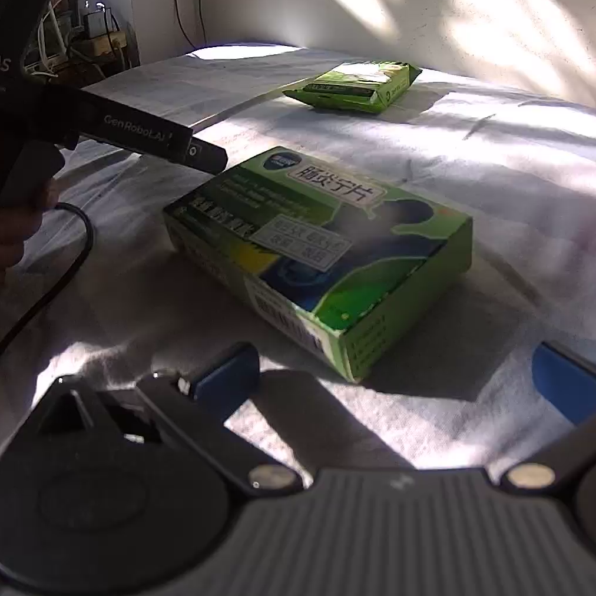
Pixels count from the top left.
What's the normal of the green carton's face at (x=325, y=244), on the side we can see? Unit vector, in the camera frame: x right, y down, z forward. x=-0.19, y=-0.69, z=-0.70
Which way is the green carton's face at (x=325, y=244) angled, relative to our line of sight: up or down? Up
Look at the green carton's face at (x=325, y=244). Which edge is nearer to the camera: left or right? The right edge
